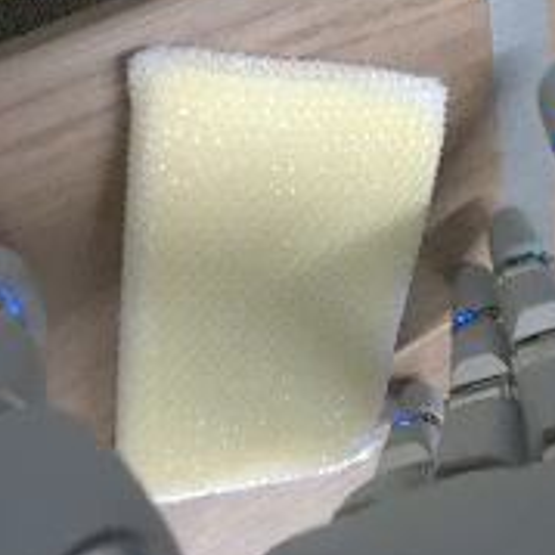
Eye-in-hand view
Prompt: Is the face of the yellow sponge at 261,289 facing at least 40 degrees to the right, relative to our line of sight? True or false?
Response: False

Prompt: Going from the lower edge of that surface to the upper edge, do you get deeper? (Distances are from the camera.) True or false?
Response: False

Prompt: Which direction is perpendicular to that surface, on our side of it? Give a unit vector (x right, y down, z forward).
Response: (0.31, 0.41, -0.86)

